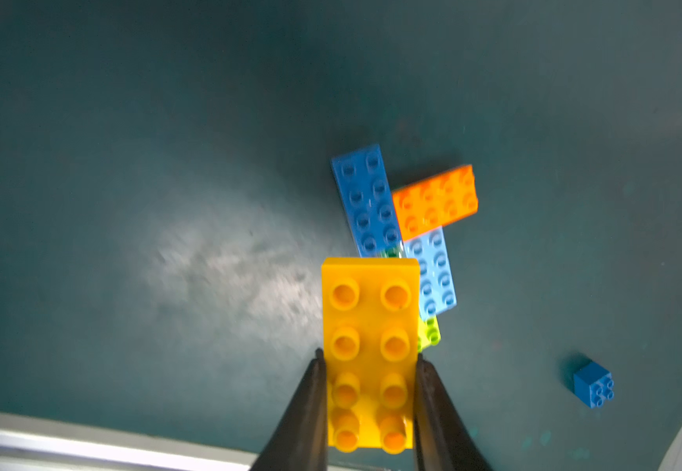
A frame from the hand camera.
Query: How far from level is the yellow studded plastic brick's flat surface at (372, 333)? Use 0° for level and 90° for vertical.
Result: 18°.
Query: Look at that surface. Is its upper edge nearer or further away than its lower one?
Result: Nearer.
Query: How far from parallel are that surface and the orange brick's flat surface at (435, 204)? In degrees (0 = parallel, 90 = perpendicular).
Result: 17°.
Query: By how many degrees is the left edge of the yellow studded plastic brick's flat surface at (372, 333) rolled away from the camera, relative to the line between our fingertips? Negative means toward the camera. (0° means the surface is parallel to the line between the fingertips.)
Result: 0
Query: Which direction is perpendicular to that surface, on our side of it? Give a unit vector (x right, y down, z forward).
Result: [-0.13, 0.13, -0.98]
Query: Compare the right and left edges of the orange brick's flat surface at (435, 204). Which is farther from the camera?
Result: The right edge.
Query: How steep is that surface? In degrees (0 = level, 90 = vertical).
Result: 1°.
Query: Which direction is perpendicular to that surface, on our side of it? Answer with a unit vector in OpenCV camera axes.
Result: [0.15, 0.21, -0.97]
